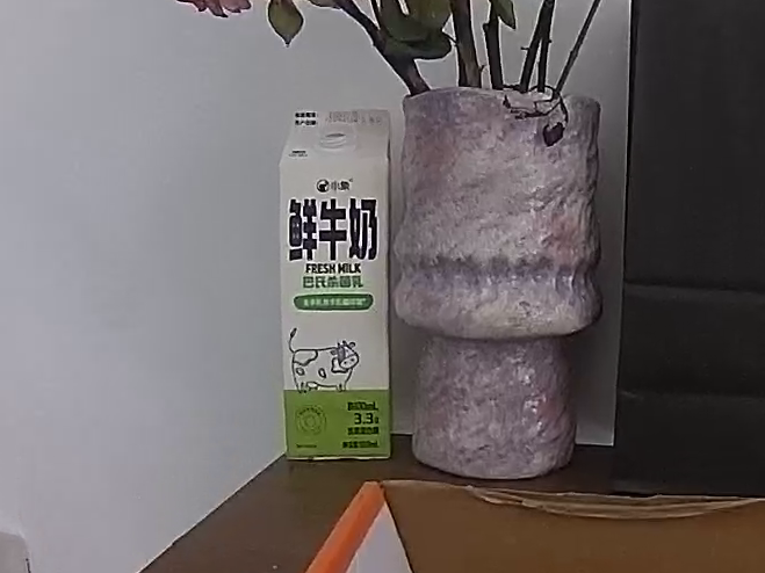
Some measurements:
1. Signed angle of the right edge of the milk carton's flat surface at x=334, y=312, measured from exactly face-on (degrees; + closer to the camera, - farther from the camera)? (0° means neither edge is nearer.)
6
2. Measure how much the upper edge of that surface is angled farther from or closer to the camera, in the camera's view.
closer to the camera by 8 degrees
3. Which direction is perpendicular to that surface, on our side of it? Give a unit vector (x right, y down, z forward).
(-0.06, 0.11, -0.99)
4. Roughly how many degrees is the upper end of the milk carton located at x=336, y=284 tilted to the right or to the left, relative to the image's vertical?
0 degrees
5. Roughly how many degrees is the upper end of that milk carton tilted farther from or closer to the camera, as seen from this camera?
closer to the camera by 6 degrees
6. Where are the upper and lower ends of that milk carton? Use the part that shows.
x=338, y=110 and x=340, y=458
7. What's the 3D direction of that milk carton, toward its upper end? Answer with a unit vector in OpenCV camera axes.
(0.00, -0.99, -0.10)
